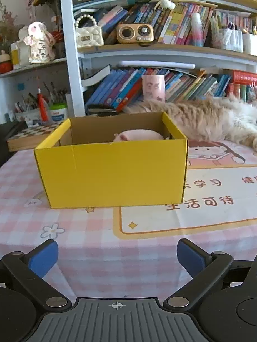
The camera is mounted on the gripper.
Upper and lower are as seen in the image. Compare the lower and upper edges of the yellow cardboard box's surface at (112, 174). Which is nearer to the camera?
Upper
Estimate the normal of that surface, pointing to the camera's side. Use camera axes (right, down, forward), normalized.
(0.01, 0.48, -0.88)
